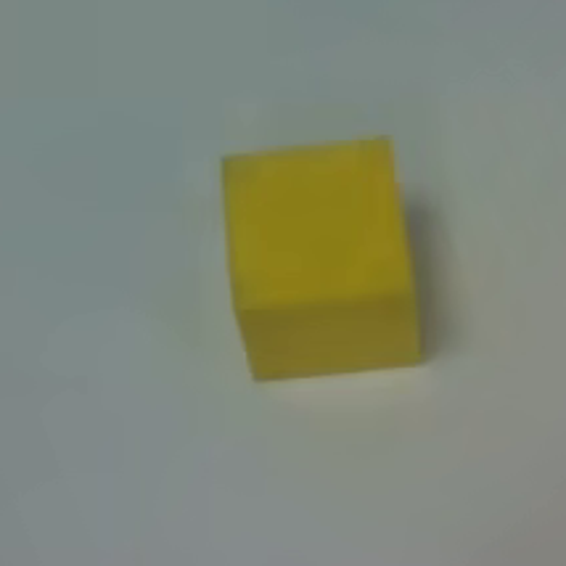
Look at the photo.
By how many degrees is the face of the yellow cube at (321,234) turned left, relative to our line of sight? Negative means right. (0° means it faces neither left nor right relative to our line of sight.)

5

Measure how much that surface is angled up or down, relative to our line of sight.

up by 27 degrees

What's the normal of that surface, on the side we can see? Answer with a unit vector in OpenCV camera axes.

[-0.10, -0.43, -0.90]

